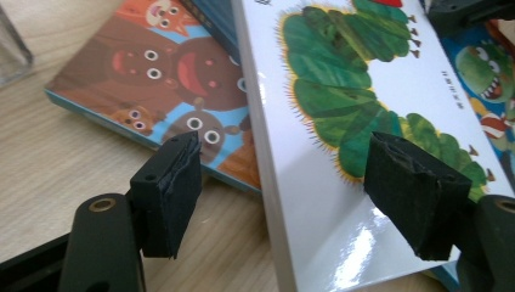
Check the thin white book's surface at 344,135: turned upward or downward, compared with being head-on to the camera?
Upward.
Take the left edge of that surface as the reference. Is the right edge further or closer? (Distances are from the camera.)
Further.
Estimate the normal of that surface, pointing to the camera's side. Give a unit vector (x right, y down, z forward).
[0.29, -0.36, -0.89]
